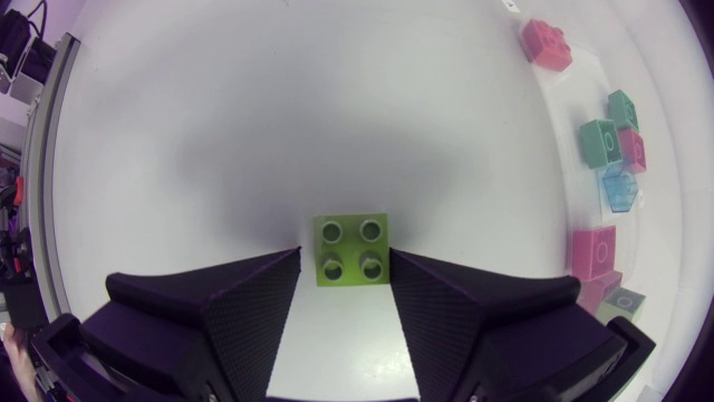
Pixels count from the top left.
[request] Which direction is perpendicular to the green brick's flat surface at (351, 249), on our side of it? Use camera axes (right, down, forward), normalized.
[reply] x=0.01, y=-0.01, z=-1.00
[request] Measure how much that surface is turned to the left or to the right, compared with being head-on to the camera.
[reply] 0°
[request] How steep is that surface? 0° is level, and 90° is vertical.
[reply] 3°
